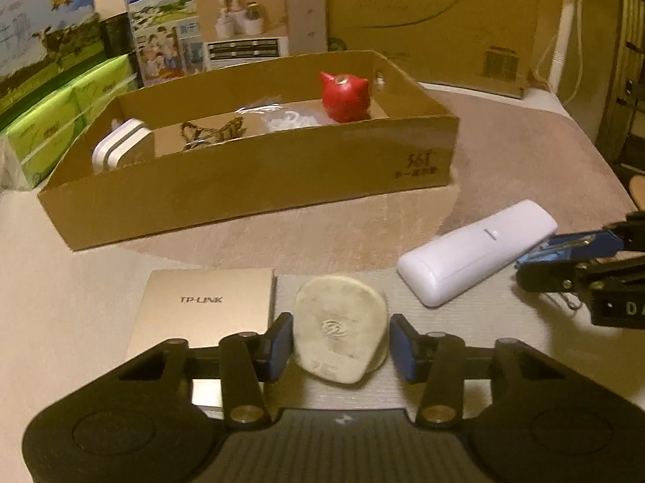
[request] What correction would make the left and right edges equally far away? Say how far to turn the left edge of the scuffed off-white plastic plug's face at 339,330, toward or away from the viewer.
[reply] Turn it 12° toward the viewer
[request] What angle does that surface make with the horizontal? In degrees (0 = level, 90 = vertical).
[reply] 38°
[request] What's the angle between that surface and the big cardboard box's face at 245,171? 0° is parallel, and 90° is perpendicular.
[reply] 59°
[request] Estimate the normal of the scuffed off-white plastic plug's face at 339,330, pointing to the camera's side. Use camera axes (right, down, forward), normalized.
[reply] (-0.26, -0.11, -0.96)
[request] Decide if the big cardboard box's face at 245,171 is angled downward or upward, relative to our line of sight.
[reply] Down
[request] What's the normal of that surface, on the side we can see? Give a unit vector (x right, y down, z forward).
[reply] (0.20, 0.72, -0.66)
